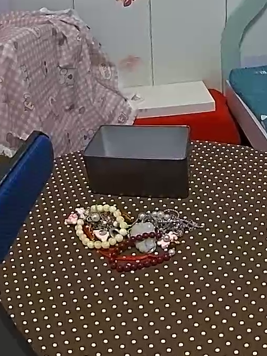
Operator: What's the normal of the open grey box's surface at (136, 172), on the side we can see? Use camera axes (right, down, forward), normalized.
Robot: [-0.20, 0.60, -0.77]
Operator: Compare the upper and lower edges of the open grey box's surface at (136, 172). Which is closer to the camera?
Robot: the upper edge
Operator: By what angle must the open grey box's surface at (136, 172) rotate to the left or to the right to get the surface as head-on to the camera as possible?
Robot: turn it 14° to the right
